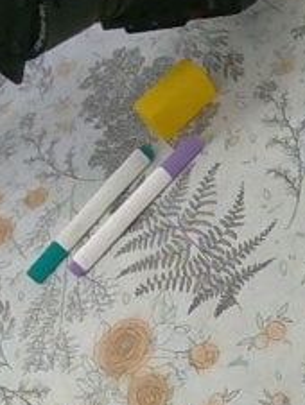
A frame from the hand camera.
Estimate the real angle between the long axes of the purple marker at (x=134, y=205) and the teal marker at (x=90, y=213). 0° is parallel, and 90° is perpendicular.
5 degrees.

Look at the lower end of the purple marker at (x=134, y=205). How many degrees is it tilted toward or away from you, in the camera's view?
5 degrees toward.

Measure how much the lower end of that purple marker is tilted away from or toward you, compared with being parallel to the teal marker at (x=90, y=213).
4 degrees away.

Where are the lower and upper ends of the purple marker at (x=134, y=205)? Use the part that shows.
(x=71, y=272) and (x=199, y=138)

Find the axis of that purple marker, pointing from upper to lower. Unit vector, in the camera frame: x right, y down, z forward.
[-0.69, 0.71, -0.11]

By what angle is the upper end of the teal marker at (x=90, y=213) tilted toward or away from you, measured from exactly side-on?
7 degrees away.

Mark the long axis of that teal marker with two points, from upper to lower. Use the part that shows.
(x=150, y=146) and (x=31, y=279)

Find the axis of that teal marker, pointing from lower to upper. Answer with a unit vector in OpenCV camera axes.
[0.66, -0.73, 0.18]

